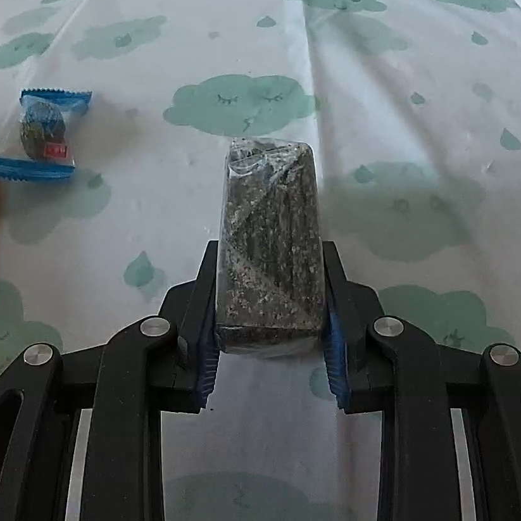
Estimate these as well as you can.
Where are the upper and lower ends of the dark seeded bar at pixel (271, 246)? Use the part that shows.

(267, 138) and (275, 354)

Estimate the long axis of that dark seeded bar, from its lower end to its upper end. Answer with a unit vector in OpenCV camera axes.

(-0.02, -0.92, 0.38)

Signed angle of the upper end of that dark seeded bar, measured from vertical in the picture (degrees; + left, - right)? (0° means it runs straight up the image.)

2

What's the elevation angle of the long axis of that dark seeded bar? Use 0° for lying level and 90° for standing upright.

2°

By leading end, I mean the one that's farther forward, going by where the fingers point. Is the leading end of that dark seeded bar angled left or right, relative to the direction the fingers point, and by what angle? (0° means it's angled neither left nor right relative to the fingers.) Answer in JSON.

{"direction": "left", "degrees": 2}

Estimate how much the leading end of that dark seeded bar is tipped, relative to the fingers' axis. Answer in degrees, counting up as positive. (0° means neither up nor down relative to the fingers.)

37

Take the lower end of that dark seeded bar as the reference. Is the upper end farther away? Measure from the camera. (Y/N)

Y

